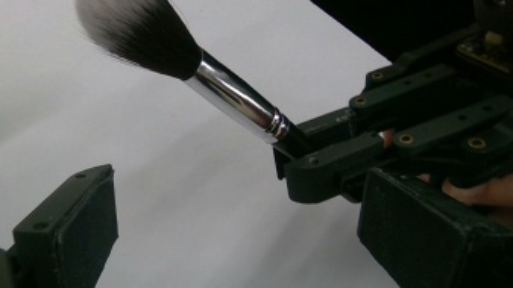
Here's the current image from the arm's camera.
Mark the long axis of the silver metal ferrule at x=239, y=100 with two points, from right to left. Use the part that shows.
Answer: x=284, y=134 and x=193, y=66
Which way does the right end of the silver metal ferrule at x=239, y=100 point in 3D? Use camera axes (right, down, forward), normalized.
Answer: x=0.63, y=0.43, z=0.64
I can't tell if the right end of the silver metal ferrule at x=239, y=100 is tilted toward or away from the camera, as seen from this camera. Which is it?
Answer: Away.
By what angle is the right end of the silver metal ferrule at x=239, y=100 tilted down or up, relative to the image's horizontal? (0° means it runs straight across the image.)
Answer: 37 deg down.
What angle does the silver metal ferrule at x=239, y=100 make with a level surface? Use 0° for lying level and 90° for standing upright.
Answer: 24 deg.
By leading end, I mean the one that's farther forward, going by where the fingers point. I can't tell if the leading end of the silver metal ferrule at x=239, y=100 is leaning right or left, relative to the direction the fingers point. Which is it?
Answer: Right.
